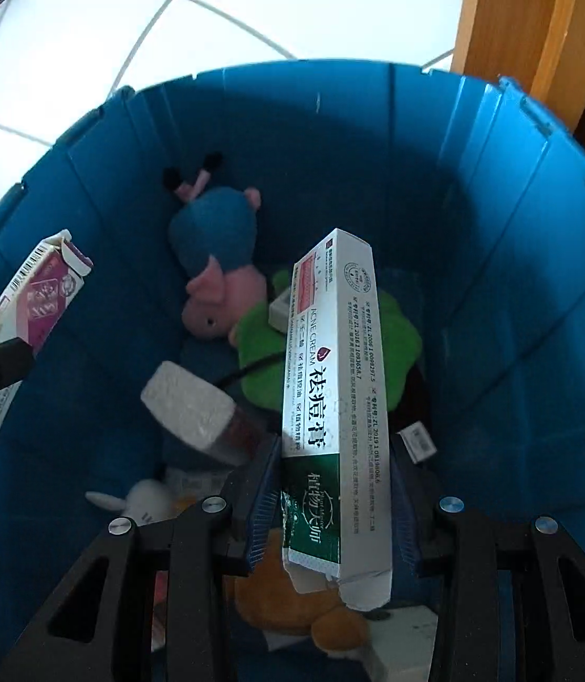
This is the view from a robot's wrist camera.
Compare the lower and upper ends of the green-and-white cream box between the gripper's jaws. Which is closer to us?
The lower end.
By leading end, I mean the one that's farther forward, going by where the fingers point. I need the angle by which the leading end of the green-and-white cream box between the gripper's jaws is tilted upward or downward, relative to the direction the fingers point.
Upward by 45°.
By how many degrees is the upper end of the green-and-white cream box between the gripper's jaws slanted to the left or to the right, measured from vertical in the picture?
To the left by 2°.
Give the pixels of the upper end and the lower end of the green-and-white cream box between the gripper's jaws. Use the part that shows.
(327, 229) and (340, 612)
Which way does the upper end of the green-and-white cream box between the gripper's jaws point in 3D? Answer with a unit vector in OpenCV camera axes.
(0.03, -0.85, 0.53)
